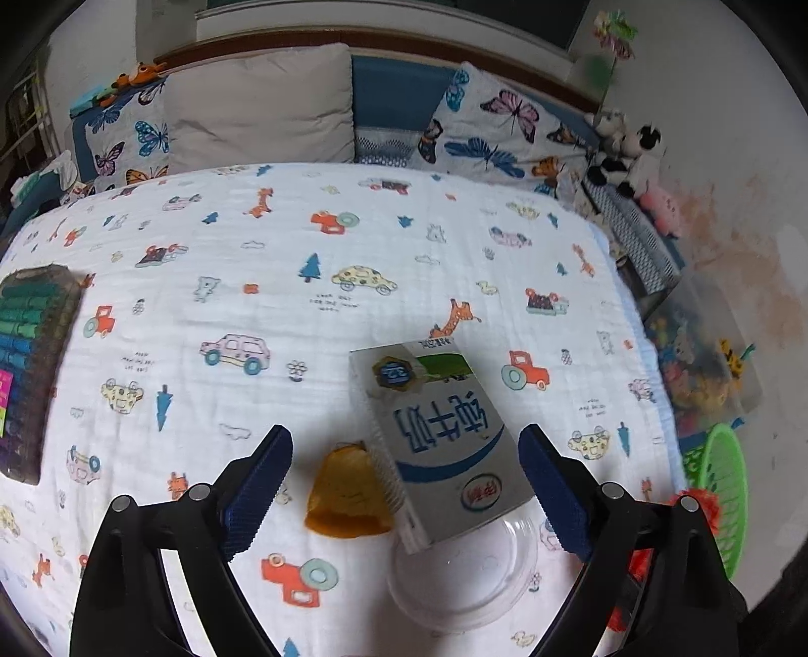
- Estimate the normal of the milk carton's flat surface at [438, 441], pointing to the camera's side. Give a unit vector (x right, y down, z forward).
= x=0.17, y=-0.71, z=-0.69
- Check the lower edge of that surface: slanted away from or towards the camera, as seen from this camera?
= Towards the camera.
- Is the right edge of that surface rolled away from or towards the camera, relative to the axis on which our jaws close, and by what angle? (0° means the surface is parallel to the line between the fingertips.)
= 9° away from the camera.
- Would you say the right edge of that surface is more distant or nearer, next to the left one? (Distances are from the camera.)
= More distant.
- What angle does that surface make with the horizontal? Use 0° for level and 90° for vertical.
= 14°.
